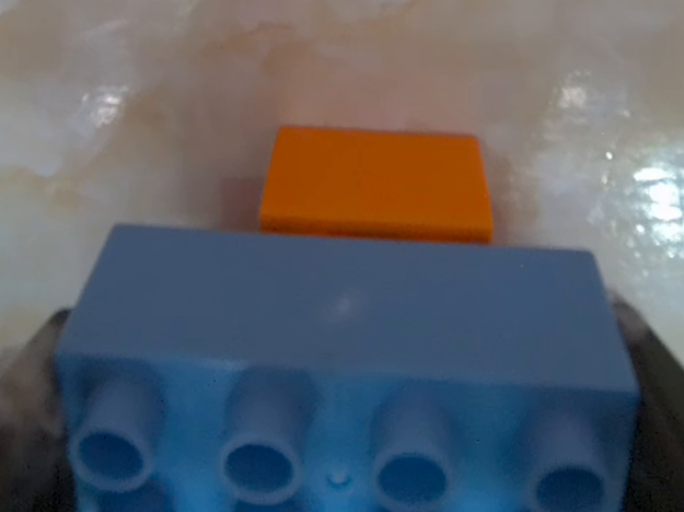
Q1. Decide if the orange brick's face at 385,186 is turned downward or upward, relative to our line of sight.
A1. upward

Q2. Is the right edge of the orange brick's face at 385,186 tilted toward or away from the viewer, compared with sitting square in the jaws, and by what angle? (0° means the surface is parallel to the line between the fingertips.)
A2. 1 deg away from the viewer

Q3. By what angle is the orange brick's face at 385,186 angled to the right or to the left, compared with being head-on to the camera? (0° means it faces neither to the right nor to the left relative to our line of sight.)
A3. 6 deg to the right

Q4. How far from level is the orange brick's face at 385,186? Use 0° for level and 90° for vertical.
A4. 83 deg

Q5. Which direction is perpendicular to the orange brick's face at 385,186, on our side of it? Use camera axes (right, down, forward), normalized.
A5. x=0.05, y=-0.65, z=-0.76

